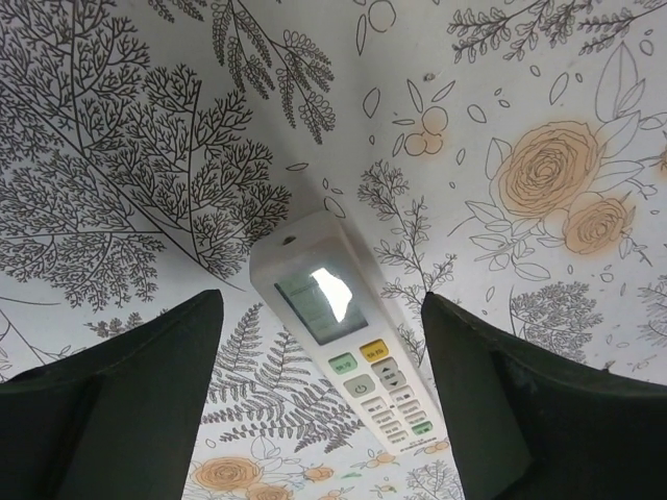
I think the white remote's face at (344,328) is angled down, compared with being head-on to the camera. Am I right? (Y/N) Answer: Y
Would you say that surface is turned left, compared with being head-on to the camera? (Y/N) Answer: N
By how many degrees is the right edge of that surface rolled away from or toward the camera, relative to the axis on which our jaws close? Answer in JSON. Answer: {"direction": "away", "degrees": 7}
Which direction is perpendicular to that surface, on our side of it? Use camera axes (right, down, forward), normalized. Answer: x=0.13, y=0.56, z=-0.82
